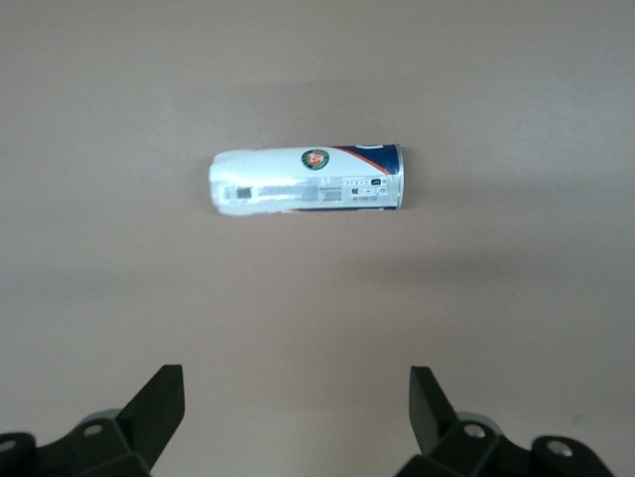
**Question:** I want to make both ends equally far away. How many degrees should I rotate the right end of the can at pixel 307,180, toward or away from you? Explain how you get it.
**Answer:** Ends: right 403,176; left 209,185
Axis, left to right (right, down, forward): x=1.00, y=-0.04, z=-0.07
Result: turn it 6° away from me

